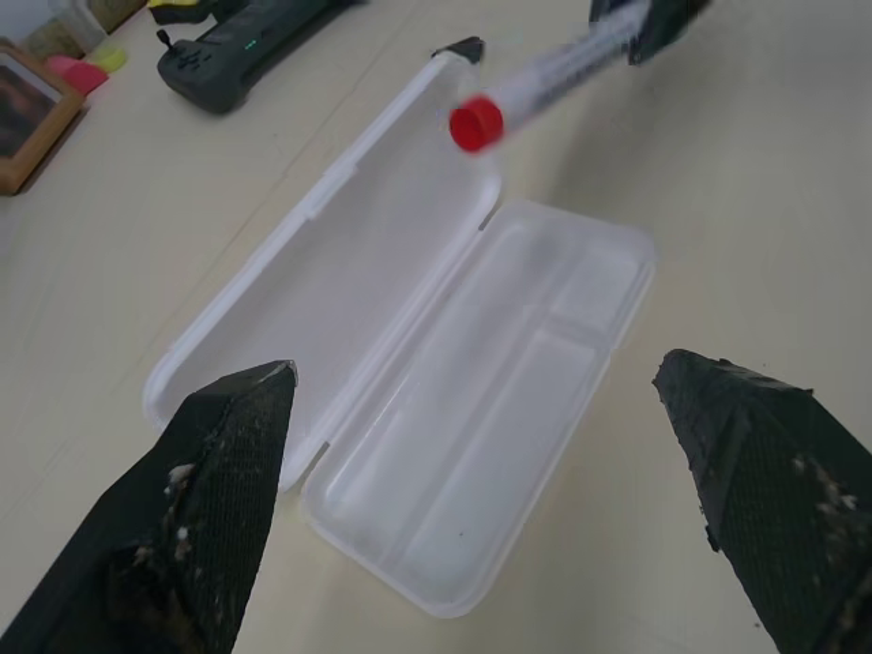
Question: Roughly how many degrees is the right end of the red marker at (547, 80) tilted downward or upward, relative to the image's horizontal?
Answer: 33° upward

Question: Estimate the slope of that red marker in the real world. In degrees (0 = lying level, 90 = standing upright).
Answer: 10°

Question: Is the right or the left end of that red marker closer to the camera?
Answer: The left end

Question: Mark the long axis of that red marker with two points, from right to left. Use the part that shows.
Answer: (653, 10) and (455, 141)

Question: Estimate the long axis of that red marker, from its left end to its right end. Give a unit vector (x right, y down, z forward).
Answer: (0.69, -0.60, 0.42)

